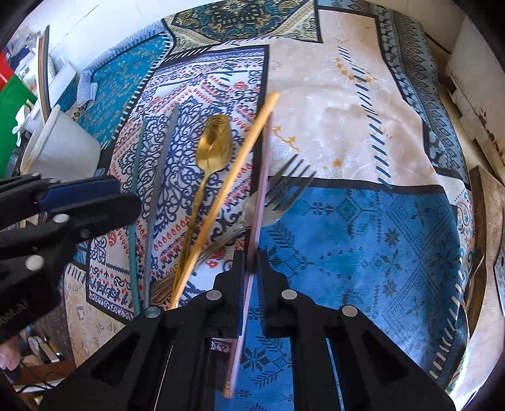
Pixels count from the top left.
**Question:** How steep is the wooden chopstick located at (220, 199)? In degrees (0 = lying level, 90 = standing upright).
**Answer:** 1°

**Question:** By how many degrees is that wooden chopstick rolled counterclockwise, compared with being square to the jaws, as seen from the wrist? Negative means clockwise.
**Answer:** -27

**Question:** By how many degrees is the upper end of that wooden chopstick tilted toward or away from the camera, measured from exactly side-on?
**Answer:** 11° away

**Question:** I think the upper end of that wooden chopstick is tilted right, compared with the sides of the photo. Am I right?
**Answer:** yep

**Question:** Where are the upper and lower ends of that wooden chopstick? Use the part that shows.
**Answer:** (277, 92) and (170, 309)

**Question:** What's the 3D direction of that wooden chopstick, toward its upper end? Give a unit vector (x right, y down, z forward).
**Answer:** (0.41, -0.89, 0.17)

